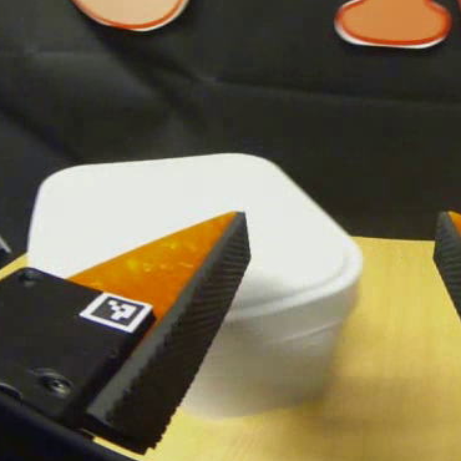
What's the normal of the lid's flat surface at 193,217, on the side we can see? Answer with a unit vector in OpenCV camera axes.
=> x=-0.05, y=-0.75, z=-0.66
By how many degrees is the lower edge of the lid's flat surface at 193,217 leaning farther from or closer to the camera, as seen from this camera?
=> closer by 51 degrees
